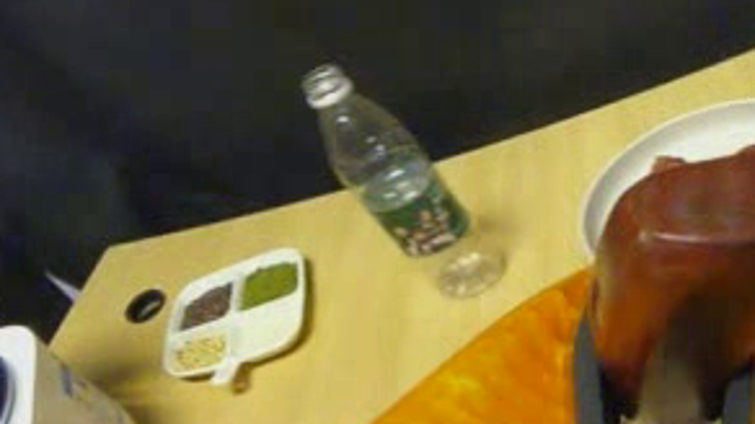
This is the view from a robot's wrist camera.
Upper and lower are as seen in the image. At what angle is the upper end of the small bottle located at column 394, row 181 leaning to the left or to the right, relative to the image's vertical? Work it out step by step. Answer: Ends: upper column 314, row 68; lower column 481, row 290
Result: 37° to the left.
